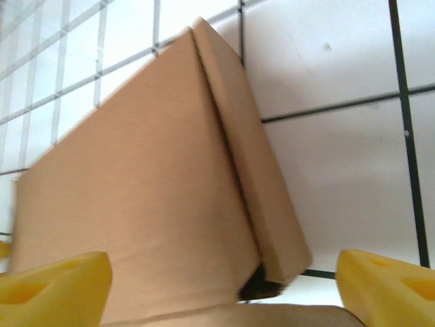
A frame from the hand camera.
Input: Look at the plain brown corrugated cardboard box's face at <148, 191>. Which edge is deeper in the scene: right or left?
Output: Left
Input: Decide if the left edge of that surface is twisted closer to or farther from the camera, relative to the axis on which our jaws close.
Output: Farther
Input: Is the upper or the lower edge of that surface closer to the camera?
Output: Lower
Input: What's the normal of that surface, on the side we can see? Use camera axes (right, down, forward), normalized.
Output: x=-0.58, y=-0.20, z=-0.79
